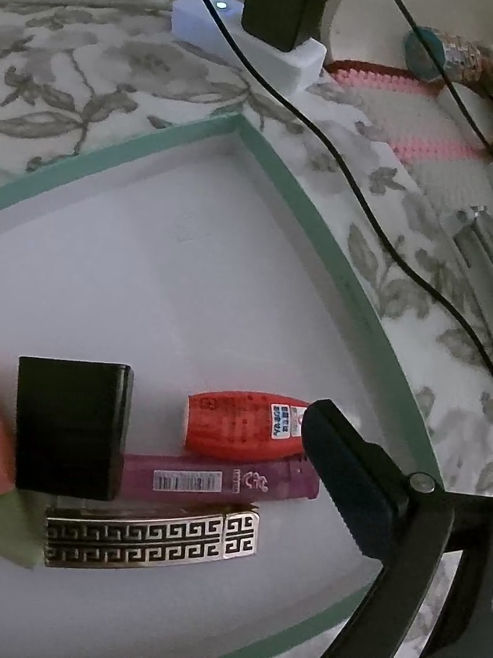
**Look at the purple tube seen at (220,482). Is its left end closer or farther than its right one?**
closer

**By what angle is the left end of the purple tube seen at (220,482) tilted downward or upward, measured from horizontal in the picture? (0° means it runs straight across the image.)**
up by 1°

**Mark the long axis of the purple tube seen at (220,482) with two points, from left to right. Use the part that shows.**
(120,475) and (319,480)

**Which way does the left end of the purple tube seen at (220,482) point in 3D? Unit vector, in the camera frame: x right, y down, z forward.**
(-0.98, -0.05, -0.18)

